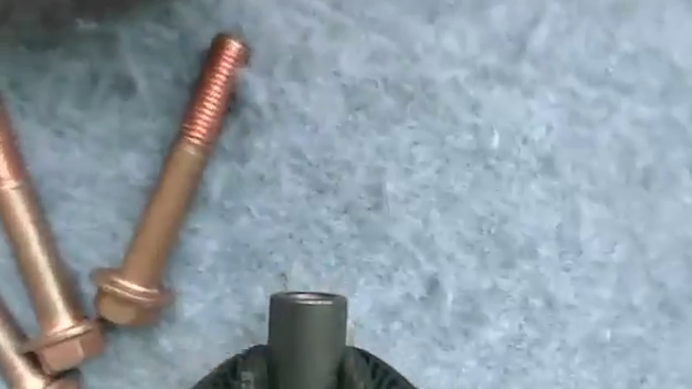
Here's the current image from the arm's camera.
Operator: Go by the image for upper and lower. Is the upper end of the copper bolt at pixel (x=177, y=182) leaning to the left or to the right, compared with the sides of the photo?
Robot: to the right
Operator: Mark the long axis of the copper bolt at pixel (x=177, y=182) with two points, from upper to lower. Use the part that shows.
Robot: (x=235, y=38) and (x=119, y=324)
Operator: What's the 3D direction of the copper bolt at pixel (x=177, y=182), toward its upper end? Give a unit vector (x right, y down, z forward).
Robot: (0.39, -0.92, 0.06)
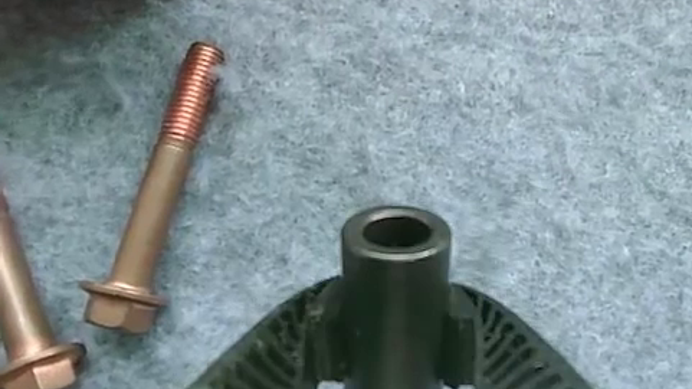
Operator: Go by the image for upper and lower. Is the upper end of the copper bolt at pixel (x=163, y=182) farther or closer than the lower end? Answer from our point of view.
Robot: farther
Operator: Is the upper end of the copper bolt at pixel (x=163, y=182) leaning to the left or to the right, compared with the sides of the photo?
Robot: to the right
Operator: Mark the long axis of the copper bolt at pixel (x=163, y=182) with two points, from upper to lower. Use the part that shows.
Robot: (x=210, y=45) and (x=113, y=329)
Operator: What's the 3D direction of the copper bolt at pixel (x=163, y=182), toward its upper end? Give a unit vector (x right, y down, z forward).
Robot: (0.23, -0.95, 0.22)
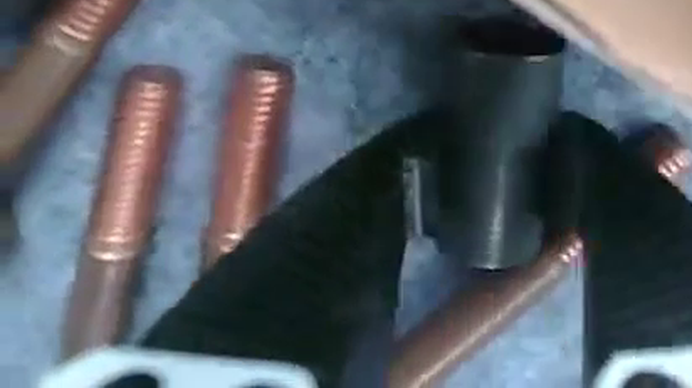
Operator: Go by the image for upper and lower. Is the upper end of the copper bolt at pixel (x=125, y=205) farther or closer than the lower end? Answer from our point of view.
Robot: closer
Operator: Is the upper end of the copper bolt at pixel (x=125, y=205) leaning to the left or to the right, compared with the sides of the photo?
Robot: to the right
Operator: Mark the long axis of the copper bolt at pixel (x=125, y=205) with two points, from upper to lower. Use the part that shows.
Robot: (x=159, y=66) and (x=89, y=359)
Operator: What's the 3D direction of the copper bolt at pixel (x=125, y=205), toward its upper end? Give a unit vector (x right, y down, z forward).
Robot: (0.22, -0.89, -0.41)
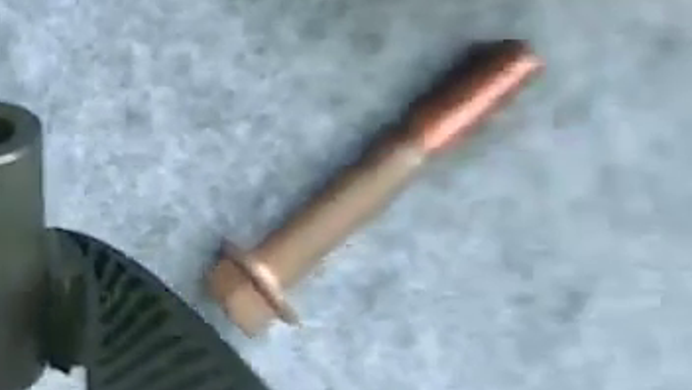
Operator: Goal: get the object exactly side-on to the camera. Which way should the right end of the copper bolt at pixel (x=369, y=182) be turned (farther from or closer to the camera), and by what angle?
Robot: turn it closer to the camera by 8°
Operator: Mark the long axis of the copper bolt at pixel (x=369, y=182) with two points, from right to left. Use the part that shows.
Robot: (x=525, y=44) and (x=224, y=310)
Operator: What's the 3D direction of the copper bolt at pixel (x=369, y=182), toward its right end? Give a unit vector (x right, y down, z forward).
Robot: (0.73, -0.68, 0.10)
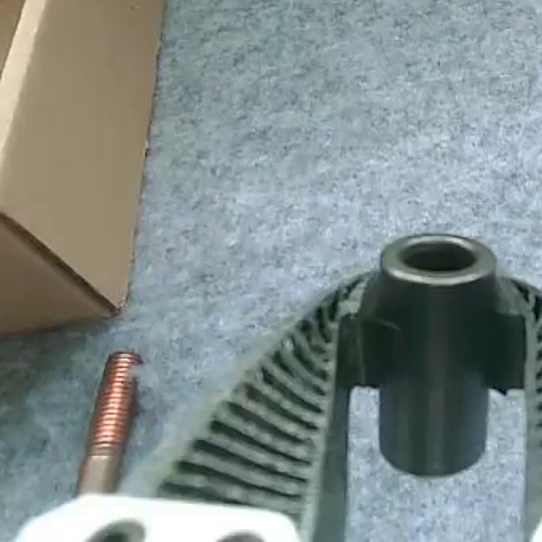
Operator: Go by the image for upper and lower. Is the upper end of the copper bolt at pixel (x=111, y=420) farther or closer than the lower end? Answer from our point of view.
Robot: farther
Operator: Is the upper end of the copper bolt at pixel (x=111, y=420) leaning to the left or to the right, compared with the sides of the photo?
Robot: to the right
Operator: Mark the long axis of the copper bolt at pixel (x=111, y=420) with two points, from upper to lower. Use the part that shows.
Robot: (x=125, y=351) and (x=96, y=493)
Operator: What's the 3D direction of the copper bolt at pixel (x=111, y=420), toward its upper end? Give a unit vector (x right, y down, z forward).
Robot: (0.05, -0.86, 0.52)
